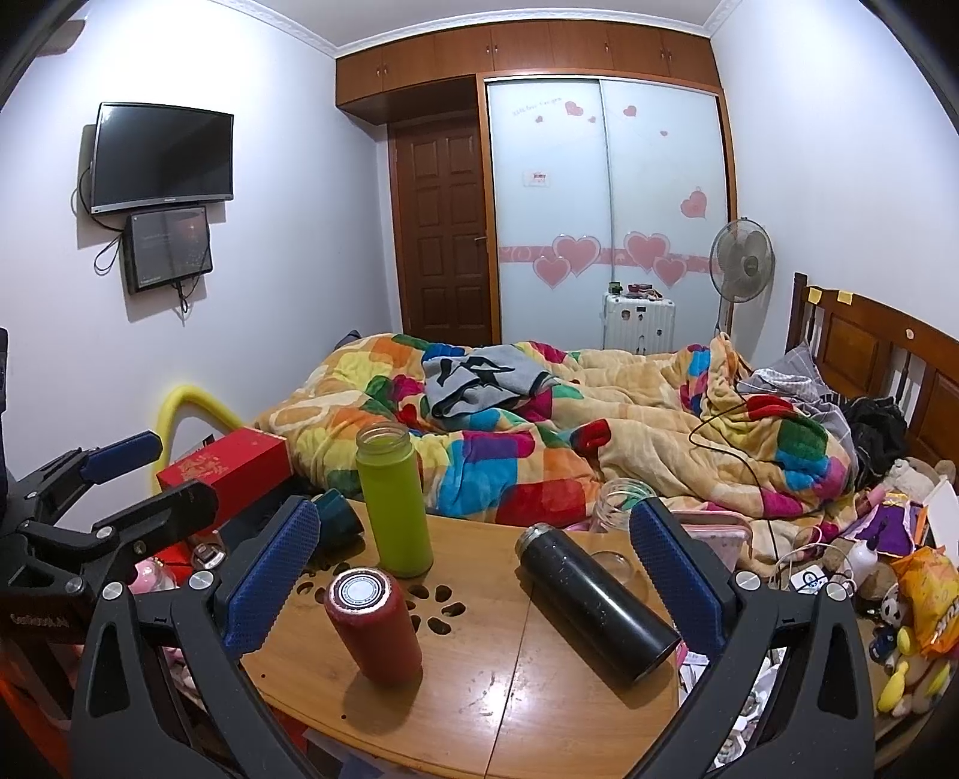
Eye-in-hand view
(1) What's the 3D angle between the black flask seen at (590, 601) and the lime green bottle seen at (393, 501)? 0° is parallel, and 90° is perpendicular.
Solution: 89 deg
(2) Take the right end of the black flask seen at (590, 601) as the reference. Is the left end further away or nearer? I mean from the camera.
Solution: further away
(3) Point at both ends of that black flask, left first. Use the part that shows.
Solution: (523, 533) and (659, 665)
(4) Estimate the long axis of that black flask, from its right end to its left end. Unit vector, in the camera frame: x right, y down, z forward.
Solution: x=-0.46, y=-0.29, z=0.84
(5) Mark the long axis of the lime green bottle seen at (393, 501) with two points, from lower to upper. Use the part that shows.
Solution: (411, 578) and (378, 422)
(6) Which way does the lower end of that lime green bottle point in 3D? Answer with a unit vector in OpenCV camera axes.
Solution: x=0.06, y=0.94, z=0.33
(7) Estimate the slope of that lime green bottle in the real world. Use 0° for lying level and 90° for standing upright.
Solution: 88 deg
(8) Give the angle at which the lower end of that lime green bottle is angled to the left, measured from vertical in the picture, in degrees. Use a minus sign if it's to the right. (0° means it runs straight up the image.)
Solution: -12
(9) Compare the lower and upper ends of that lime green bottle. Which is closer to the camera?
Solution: the upper end
